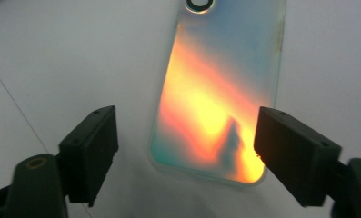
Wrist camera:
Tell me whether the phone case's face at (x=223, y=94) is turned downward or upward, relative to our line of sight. Upward
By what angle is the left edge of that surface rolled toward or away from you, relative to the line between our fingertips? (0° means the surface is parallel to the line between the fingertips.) Away from me by 2°
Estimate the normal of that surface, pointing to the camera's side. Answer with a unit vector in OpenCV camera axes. x=0.03, y=-0.22, z=-0.98
